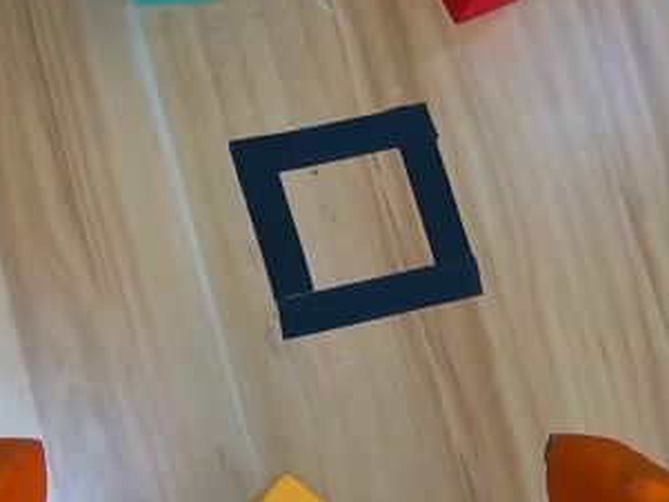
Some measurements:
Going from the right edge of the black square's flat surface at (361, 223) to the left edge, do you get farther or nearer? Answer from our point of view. Nearer
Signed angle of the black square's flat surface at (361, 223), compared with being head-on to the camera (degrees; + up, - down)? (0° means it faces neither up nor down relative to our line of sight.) 20
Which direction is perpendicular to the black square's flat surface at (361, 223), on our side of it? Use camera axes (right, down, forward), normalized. x=0.19, y=-0.31, z=-0.93
